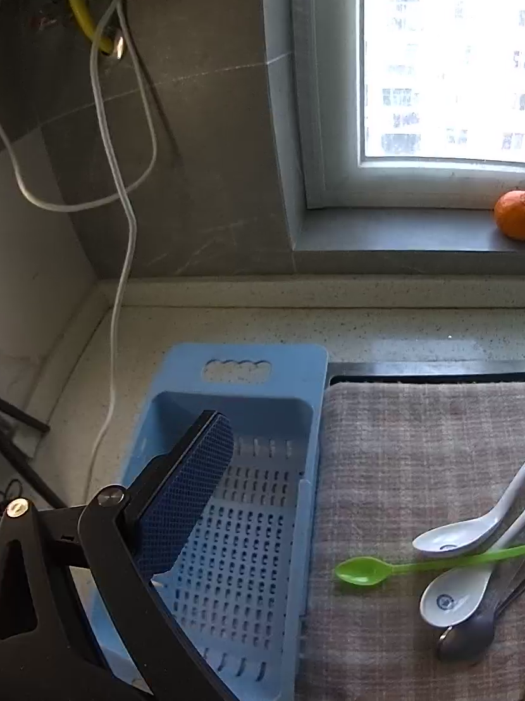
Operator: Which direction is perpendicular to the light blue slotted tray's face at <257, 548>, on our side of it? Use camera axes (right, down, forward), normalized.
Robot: (-0.27, -0.65, -0.71)
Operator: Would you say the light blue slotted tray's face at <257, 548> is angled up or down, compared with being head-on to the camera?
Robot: up
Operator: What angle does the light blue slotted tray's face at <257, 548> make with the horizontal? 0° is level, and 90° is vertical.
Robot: 3°
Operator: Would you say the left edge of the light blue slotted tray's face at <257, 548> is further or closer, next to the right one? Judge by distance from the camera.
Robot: further
